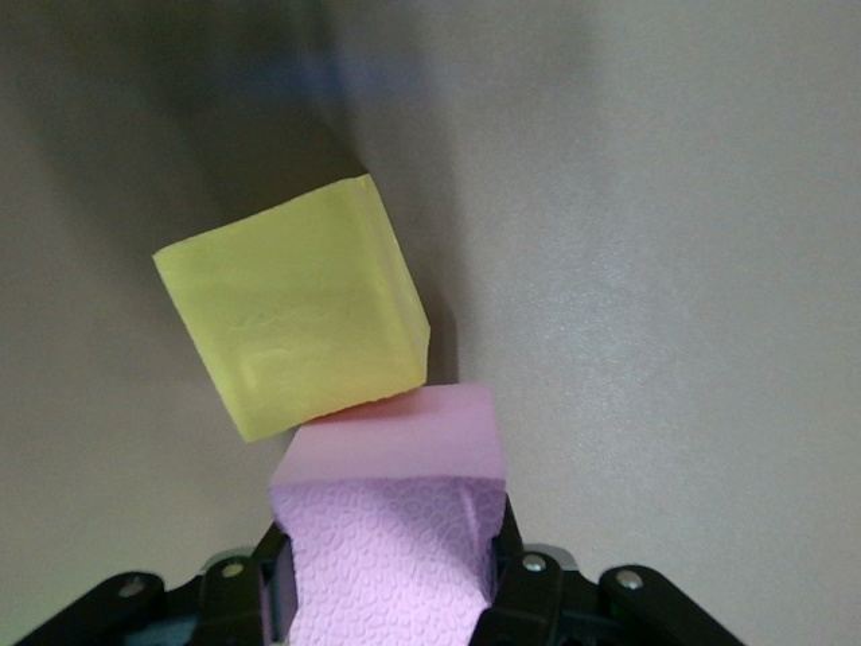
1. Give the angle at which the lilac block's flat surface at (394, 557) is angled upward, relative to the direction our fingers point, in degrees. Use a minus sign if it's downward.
-2
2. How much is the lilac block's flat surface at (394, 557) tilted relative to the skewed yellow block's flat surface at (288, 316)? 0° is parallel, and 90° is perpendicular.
7 degrees.
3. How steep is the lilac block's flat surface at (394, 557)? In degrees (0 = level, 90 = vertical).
8 degrees.
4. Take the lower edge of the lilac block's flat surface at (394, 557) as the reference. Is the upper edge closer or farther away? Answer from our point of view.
Closer.
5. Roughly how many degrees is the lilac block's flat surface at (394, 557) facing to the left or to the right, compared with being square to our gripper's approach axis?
To the left by 4 degrees.
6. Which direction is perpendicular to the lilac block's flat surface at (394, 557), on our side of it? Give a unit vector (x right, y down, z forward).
[-0.06, 0.16, -0.99]
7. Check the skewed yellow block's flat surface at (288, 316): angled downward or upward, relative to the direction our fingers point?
Downward.
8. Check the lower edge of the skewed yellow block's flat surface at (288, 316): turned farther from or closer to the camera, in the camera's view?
Farther from the camera.
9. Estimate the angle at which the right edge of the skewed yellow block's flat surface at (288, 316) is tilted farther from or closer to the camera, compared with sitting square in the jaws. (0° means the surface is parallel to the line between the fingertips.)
0 degrees.
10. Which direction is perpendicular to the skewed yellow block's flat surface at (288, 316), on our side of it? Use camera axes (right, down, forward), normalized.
[0.01, 0.27, -0.96]
